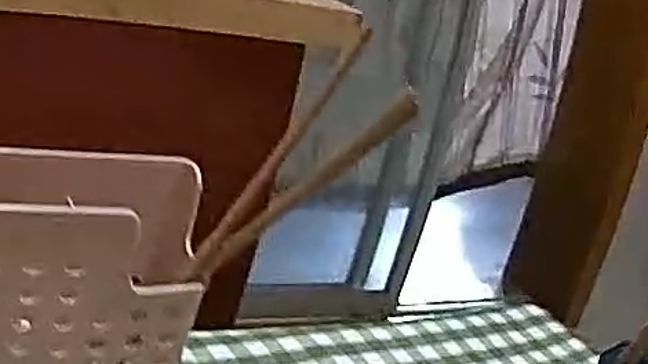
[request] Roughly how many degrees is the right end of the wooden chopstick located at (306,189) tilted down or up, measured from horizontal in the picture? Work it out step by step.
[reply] Ends: right (418,97); left (189,277)
Result: Up by 38 deg.
